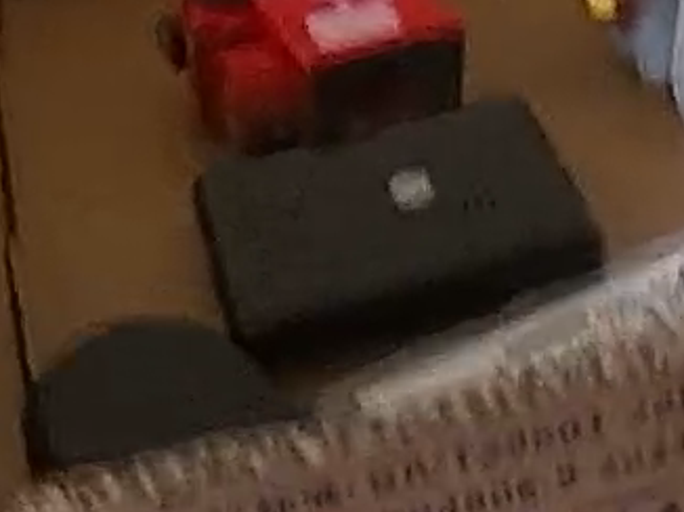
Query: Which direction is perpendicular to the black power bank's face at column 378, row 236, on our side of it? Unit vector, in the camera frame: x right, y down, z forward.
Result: [-0.14, -0.76, -0.64]
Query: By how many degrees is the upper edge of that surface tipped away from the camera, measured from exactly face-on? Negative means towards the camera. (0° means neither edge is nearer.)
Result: 50
